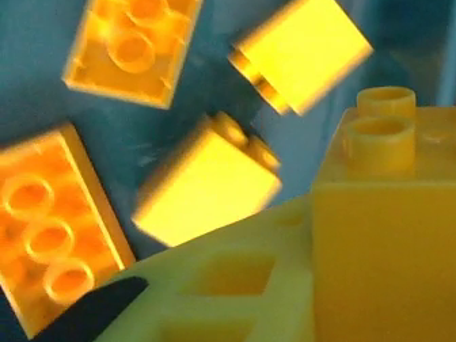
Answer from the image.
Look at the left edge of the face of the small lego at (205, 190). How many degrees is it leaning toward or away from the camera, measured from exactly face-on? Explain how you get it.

Normal (right, down, forward): x=0.09, y=0.29, z=-0.95
Result: Toward by 4 degrees.

